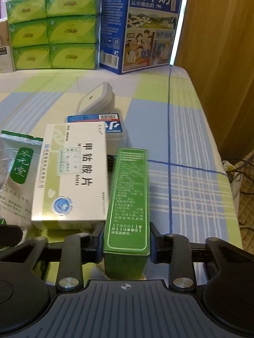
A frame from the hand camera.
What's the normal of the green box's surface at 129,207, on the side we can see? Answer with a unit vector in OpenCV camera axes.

x=0.00, y=-0.73, z=-0.68

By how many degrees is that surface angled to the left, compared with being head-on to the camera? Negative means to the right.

-1

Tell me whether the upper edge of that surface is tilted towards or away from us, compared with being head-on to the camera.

away from us

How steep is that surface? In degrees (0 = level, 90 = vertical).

8 deg

